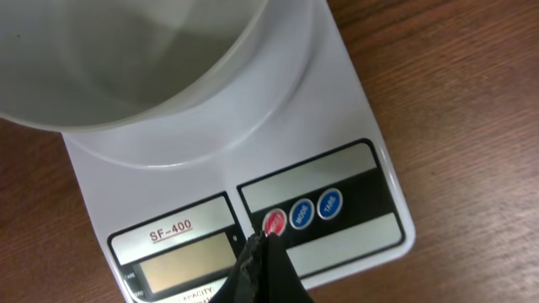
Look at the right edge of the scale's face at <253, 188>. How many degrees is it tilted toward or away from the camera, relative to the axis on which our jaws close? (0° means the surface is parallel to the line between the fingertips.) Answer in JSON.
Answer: {"direction": "toward", "degrees": 4}
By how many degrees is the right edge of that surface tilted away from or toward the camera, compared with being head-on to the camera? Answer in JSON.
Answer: {"direction": "toward", "degrees": 7}
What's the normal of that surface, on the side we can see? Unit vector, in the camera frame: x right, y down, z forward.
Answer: [-0.07, 0.05, -1.00]
